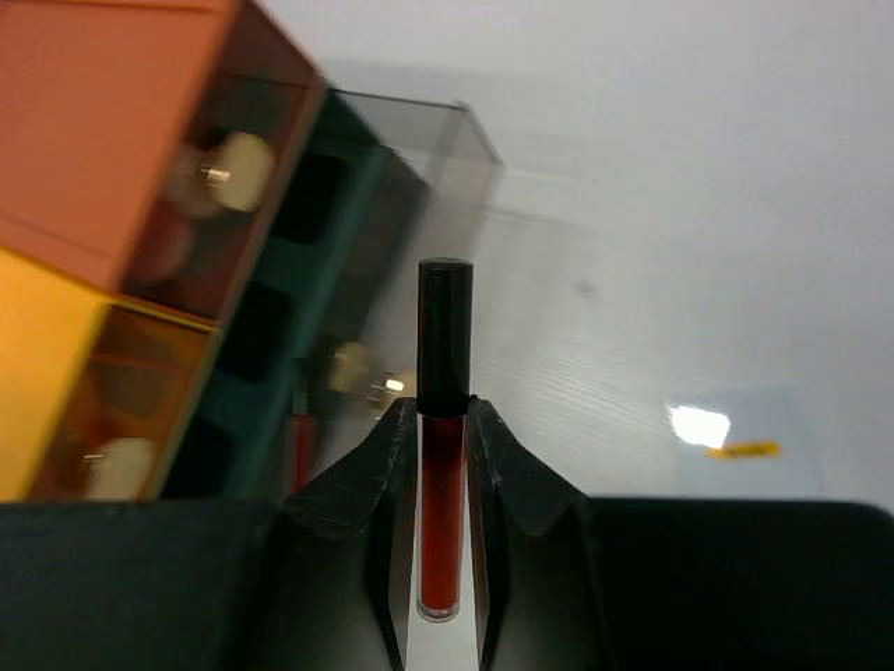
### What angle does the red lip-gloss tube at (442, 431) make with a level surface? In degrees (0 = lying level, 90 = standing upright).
26°

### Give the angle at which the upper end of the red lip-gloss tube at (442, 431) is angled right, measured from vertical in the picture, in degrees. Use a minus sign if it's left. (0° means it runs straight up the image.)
0

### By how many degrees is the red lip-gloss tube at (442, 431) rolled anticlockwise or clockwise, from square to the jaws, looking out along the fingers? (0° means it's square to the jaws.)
clockwise by 1°

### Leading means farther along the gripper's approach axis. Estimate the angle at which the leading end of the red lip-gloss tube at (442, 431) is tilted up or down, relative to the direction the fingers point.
up by 55°

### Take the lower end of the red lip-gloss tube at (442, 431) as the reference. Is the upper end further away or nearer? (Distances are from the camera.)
nearer

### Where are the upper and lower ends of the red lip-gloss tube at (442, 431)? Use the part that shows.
(442, 259) and (442, 621)

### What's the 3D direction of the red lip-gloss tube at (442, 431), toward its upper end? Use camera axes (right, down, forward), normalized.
x=0.00, y=-0.97, z=-0.25

